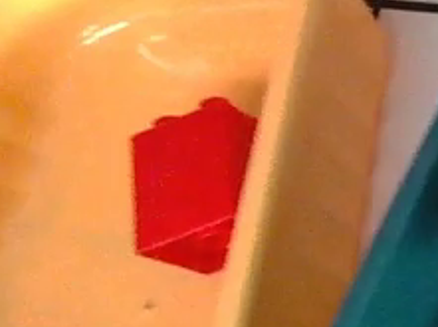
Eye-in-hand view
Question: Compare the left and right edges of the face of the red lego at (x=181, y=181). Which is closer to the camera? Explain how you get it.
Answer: Normal (right, down, forward): (-0.58, -0.31, -0.75)
Result: The right edge.

